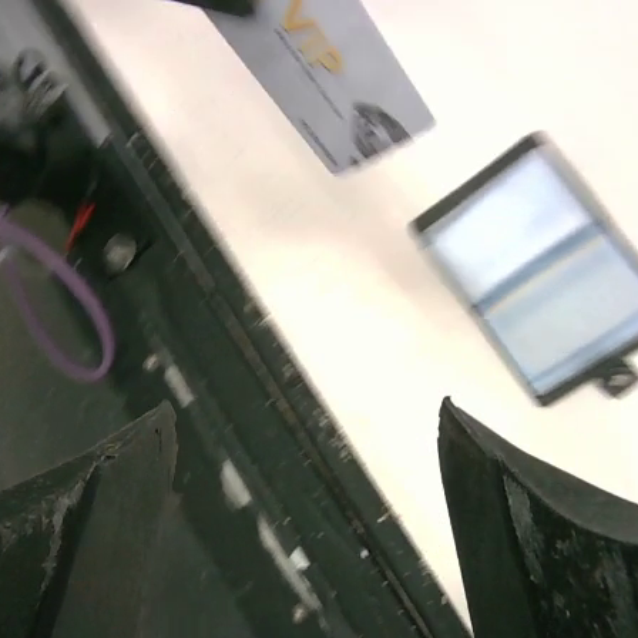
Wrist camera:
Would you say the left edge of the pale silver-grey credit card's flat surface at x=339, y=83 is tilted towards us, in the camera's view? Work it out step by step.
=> Normal (right, down, forward): (-0.39, 0.75, -0.53)
Result: no
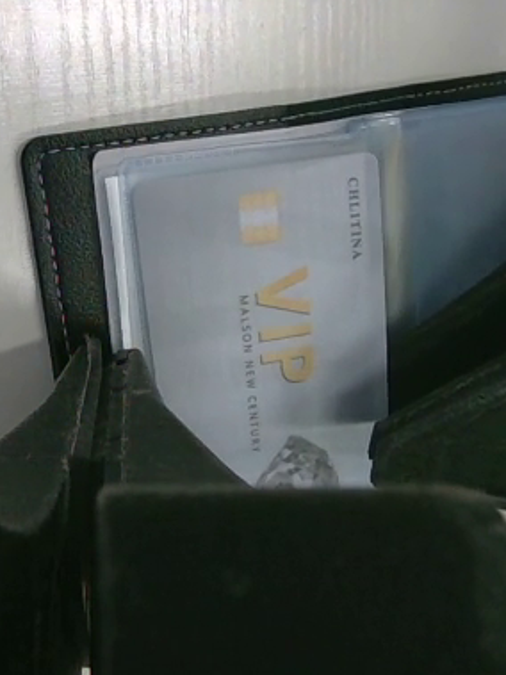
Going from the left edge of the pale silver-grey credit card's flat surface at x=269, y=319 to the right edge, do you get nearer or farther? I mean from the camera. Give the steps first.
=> Normal (right, down, forward): (0.37, 0.22, -0.90)
Result: farther
